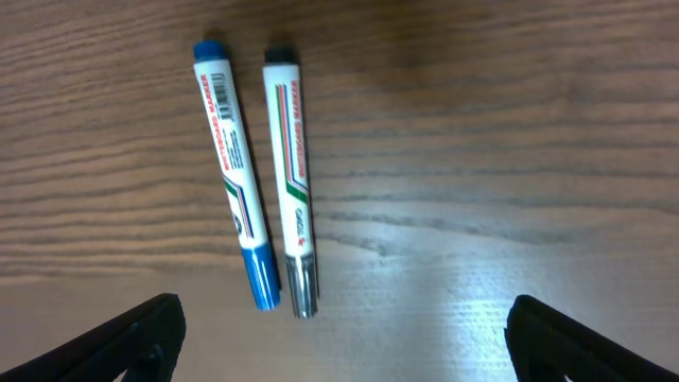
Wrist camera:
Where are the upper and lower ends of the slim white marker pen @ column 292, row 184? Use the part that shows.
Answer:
column 278, row 47 and column 306, row 318
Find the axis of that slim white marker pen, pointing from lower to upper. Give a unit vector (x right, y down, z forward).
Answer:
x=-0.06, y=-0.95, z=-0.31
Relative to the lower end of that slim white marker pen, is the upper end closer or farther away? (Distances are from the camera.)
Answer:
closer
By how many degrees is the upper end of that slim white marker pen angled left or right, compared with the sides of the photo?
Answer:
left by 6 deg
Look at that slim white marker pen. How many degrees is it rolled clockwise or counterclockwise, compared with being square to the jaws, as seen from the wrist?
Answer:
counterclockwise by 4 deg
